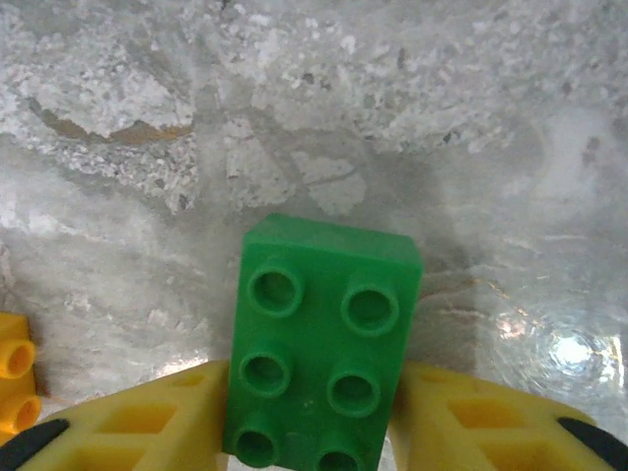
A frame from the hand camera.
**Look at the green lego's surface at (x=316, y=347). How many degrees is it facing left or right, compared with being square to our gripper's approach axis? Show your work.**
Normal (right, down, forward): [-0.11, 0.26, -0.96]
Fingers: [-0.02, -0.44, 0.90]
Result: left by 7°

